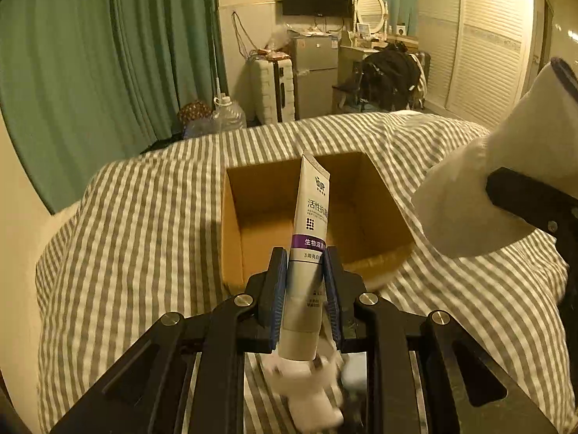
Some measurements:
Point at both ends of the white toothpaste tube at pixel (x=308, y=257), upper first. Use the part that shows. (x=318, y=152) and (x=296, y=360)
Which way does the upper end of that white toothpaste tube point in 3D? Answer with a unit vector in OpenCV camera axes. [0.13, -0.93, 0.35]
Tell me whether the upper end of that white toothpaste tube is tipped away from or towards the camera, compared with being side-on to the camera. Away.
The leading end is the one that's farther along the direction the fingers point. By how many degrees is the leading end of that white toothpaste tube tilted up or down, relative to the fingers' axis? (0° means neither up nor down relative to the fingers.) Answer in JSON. {"direction": "up", "degrees": 48}
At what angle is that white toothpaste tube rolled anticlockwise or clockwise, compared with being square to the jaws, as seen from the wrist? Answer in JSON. {"direction": "clockwise", "degrees": 8}
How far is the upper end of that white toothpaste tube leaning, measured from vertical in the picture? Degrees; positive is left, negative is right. -6
